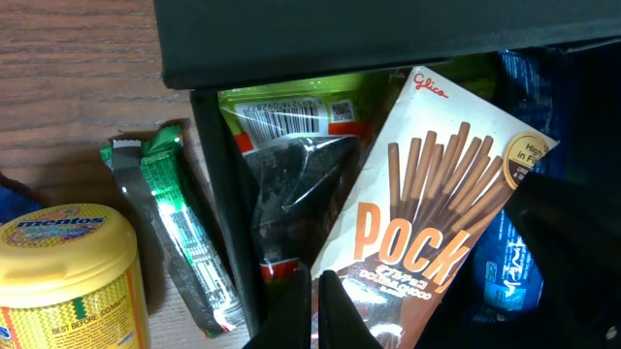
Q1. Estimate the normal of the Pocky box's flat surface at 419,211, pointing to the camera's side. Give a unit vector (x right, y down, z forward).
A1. [0.04, 0.26, -0.96]

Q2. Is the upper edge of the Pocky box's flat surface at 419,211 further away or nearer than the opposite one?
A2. Nearer

